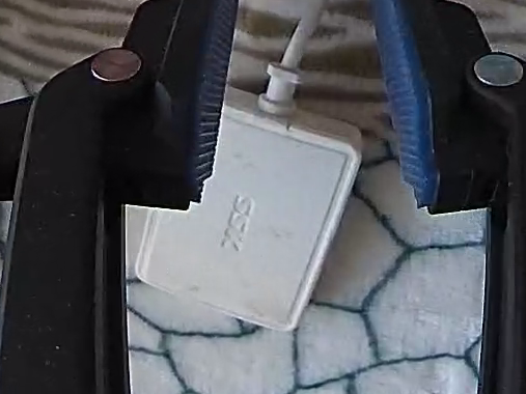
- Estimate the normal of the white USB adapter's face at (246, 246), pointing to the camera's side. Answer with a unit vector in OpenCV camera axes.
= x=-0.26, y=0.27, z=-0.93
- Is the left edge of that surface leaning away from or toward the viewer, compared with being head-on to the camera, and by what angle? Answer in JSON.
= {"direction": "away", "degrees": 18}
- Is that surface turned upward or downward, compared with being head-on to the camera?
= Down.
